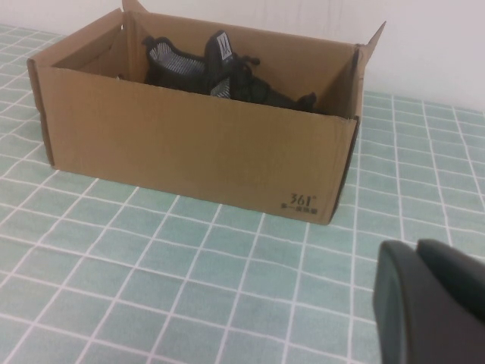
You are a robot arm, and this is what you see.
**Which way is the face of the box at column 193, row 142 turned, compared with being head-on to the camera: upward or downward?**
Down.

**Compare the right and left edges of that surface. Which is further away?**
Left.

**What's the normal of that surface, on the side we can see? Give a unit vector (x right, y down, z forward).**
x=-0.24, y=0.59, z=-0.77

